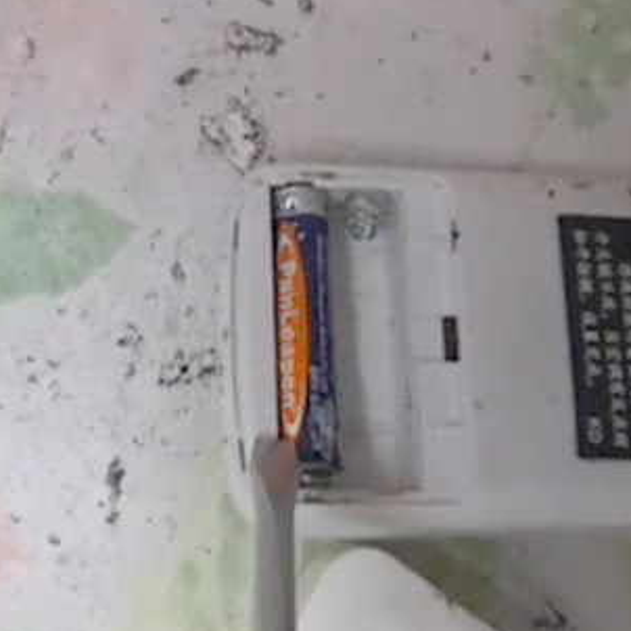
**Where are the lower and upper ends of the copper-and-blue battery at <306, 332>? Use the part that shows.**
<315, 483> and <297, 182>

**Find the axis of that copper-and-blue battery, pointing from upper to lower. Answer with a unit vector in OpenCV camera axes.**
(0.07, 0.94, -0.33)

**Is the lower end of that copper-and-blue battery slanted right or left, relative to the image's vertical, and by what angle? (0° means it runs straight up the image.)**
4° right

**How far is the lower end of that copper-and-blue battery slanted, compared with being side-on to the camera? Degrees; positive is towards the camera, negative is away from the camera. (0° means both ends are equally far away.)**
19

